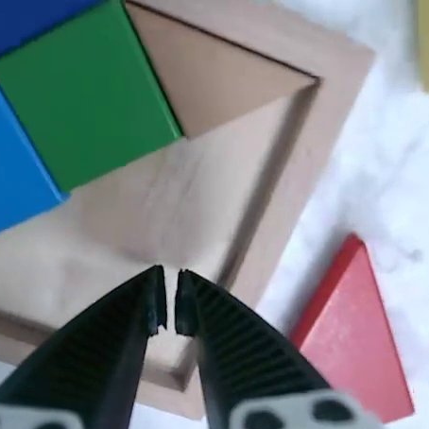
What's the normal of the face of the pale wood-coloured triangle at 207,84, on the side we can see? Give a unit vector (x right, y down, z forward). x=0.17, y=0.27, z=-0.95
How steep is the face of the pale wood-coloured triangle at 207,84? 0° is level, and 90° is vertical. 9 degrees
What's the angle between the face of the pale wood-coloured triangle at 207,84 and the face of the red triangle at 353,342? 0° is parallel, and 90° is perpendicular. 7 degrees
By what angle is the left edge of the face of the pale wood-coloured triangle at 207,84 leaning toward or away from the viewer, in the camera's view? Toward the viewer by 9 degrees
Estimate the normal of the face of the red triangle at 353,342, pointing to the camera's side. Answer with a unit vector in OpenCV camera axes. x=0.06, y=0.30, z=-0.95
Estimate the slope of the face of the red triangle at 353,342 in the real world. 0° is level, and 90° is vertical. 2 degrees
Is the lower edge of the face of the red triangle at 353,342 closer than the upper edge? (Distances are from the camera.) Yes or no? No
